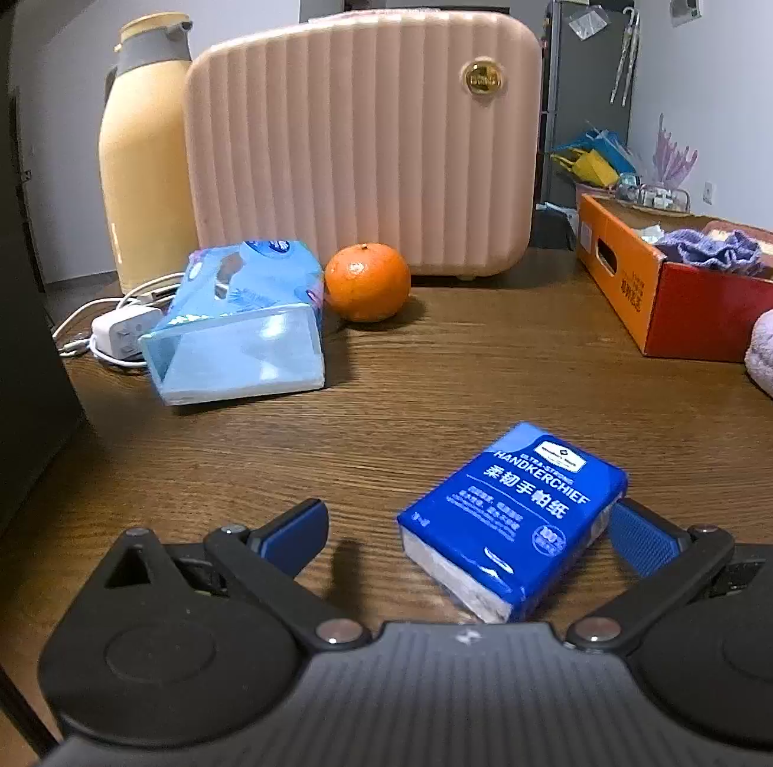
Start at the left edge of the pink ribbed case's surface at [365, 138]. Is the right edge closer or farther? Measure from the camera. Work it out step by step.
Normal (right, down, forward): [-0.14, 0.57, -0.81]
Result: Closer.
